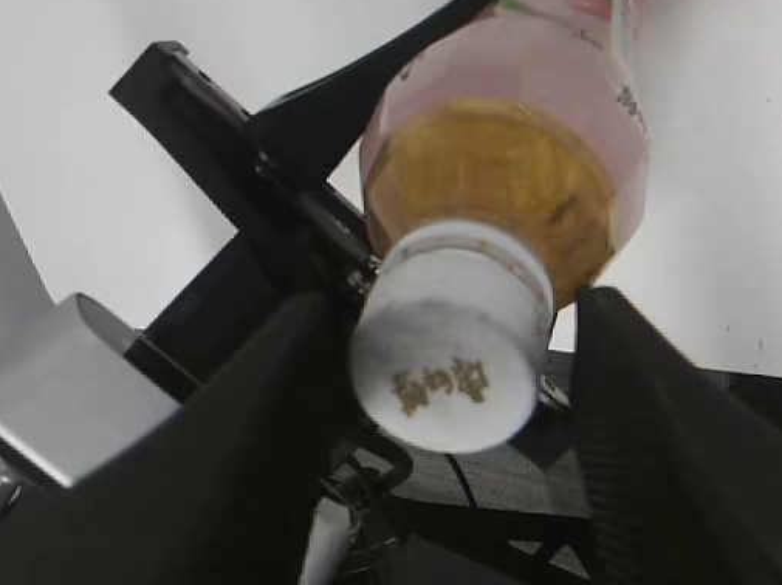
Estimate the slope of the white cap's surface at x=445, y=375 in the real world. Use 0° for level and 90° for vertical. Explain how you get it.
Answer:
Normal (right, down, forward): (-0.25, 0.43, -0.87)
Up: (-0.57, 0.53, -0.63)
Result: 24°
